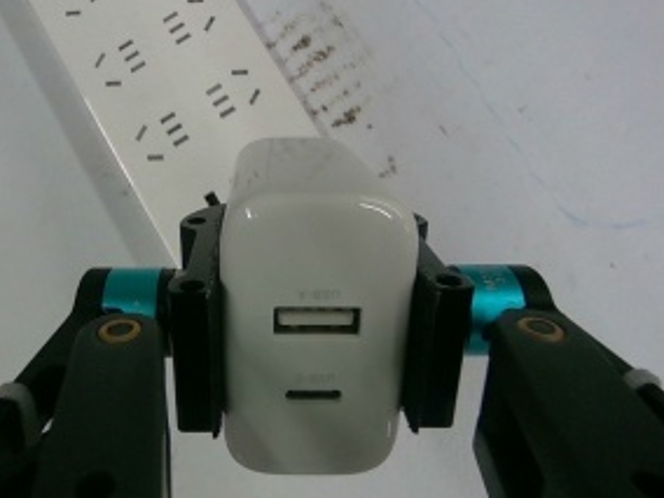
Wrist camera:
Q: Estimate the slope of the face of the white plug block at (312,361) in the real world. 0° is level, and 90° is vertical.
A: 22 degrees
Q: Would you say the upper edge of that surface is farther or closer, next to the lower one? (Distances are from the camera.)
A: Closer
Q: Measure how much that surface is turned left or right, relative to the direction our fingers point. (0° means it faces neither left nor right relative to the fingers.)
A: Left by 1 degree
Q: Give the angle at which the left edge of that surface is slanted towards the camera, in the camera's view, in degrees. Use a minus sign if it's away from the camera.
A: 7
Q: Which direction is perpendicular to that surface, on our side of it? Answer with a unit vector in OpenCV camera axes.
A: x=0.15, y=0.34, z=-0.93
